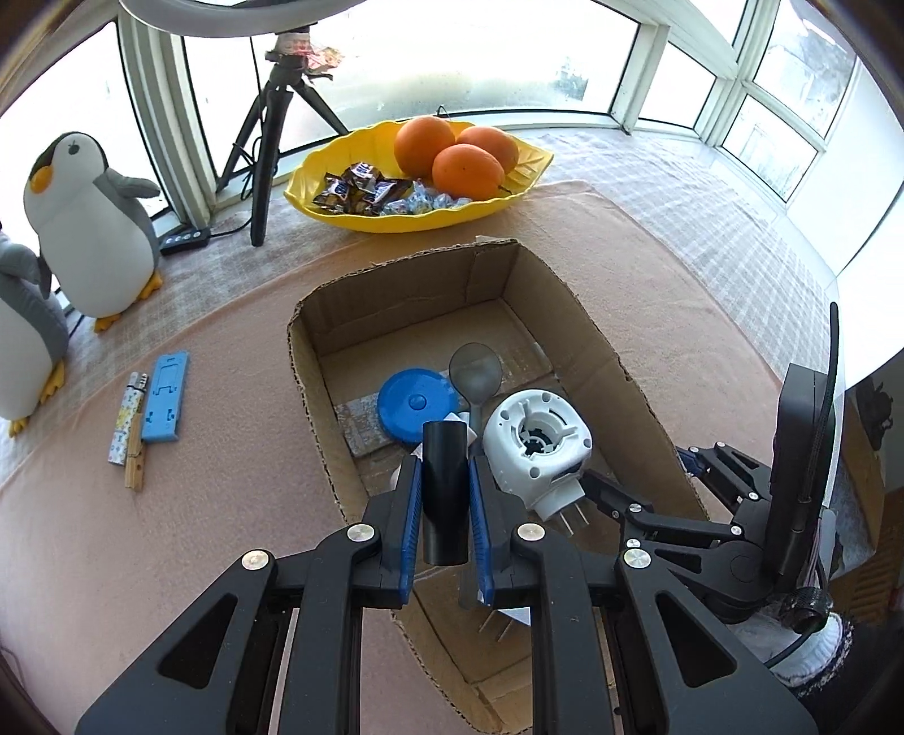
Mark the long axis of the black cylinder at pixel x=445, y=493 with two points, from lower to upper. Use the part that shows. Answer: x=447, y=565 and x=443, y=421
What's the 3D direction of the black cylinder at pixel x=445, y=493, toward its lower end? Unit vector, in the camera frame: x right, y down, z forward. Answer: x=0.03, y=0.96, z=-0.26
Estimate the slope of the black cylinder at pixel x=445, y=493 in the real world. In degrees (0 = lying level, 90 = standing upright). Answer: 14 deg.
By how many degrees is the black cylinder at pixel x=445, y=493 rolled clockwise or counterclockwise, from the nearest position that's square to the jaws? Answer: Counterclockwise by 2 deg.
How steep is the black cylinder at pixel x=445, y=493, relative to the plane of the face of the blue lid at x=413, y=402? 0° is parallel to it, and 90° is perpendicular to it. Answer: 14 deg.
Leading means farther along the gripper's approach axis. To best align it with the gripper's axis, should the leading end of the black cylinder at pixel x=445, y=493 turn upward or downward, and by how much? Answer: Turn it downward by 61 deg.
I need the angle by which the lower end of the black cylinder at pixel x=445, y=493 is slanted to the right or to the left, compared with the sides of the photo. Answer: To the right by 1 deg.
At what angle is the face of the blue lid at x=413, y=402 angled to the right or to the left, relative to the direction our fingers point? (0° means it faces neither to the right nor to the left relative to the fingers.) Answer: To the right by 4 deg.
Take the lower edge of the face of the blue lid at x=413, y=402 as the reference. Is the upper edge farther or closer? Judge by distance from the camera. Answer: Farther.
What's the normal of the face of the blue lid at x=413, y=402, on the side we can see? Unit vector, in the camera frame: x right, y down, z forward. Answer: x=0.09, y=-0.49, z=-0.87
